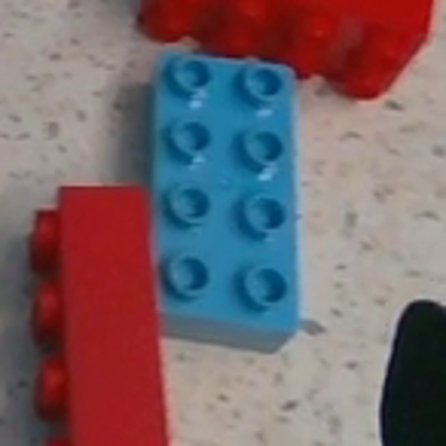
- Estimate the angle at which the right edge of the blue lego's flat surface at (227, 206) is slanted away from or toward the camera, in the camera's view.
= away by 13°
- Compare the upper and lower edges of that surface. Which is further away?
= upper
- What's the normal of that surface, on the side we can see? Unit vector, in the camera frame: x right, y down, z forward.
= x=0.21, y=-0.34, z=-0.92
